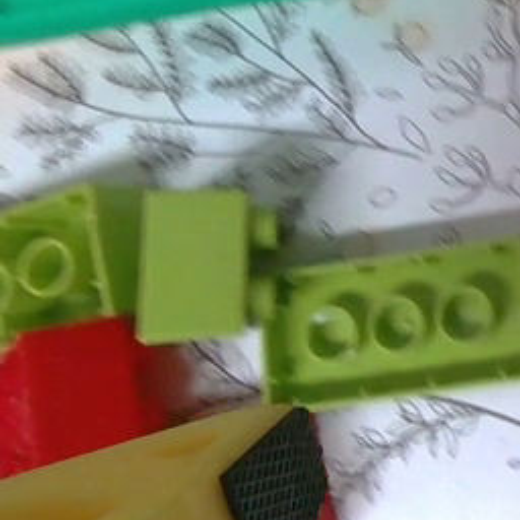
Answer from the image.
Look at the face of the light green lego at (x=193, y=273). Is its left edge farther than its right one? Yes.
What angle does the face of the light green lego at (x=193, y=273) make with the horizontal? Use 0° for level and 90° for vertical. 29 degrees.
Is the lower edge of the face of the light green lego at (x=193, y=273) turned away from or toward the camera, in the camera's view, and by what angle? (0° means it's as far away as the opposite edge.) Toward by 4 degrees.
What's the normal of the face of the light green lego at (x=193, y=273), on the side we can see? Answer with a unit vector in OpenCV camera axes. [-0.08, -0.08, -0.99]
